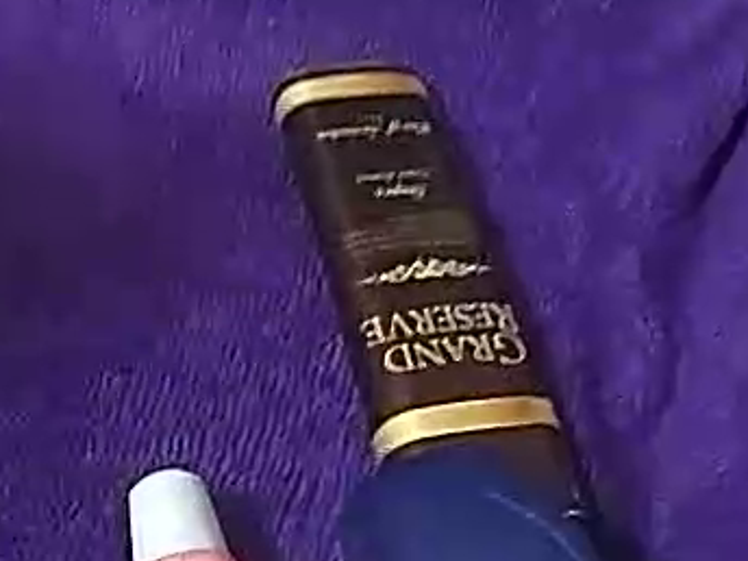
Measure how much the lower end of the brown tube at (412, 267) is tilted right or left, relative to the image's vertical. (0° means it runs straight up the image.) Right by 19°
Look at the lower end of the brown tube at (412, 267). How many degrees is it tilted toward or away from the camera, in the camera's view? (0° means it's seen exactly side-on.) Toward by 37°
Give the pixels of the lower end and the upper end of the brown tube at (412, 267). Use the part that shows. (479, 477) and (337, 60)
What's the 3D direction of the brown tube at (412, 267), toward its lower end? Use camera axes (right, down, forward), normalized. (0.24, 0.77, -0.59)
